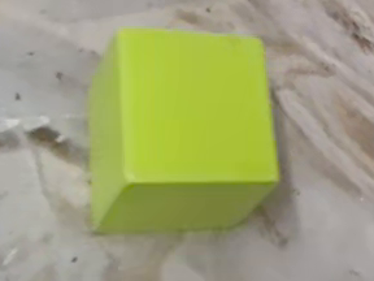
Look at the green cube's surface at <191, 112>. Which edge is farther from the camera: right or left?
the right edge
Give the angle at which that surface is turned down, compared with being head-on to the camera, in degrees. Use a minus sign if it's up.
-24
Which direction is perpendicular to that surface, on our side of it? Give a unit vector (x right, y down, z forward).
(0.28, -0.36, -0.89)
